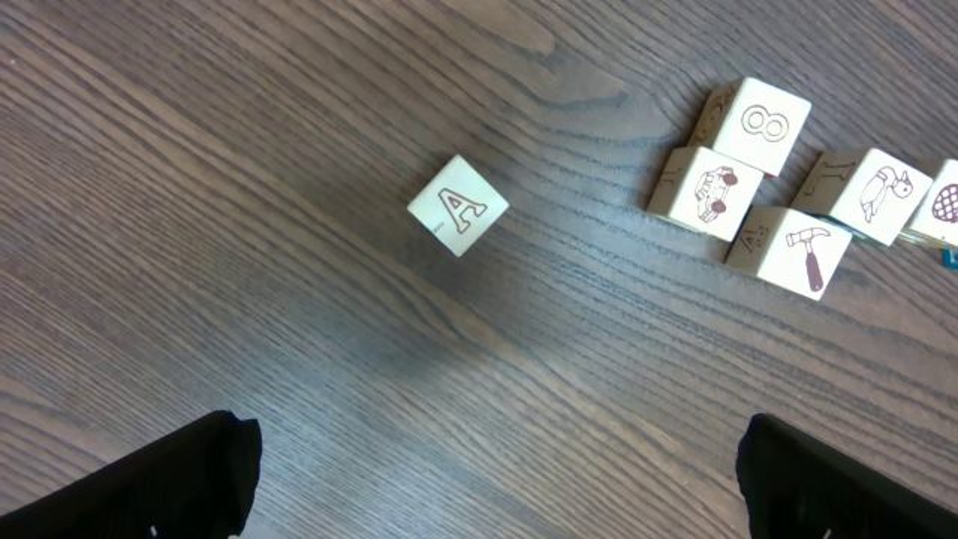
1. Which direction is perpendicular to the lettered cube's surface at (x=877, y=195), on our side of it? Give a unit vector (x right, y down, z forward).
x=-0.02, y=0.15, z=-0.99
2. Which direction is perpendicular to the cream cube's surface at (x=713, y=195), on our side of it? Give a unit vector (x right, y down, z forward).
x=-0.01, y=0.17, z=-0.99
